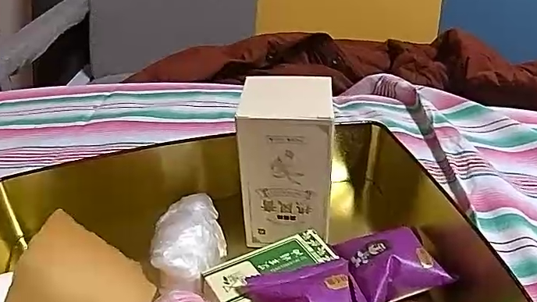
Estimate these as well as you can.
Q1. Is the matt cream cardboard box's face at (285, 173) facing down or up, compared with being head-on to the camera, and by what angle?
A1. down by 36 degrees

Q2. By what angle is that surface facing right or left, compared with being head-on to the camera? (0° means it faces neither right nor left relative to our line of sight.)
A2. left by 6 degrees

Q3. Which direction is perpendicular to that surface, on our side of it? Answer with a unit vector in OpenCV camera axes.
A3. [-0.11, 0.54, -0.83]

